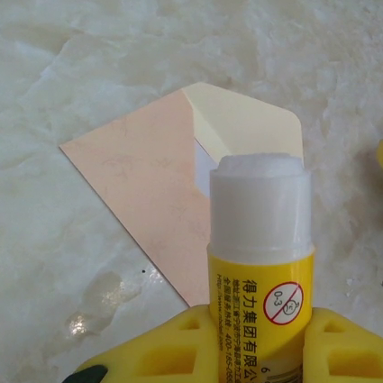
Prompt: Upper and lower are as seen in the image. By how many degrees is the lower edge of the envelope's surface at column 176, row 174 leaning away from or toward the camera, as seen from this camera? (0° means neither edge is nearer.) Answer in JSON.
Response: {"direction": "toward", "degrees": 24}

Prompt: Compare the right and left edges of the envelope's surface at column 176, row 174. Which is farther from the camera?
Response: right

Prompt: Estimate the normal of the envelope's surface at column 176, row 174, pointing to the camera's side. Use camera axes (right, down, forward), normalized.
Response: (0.33, -0.35, -0.88)

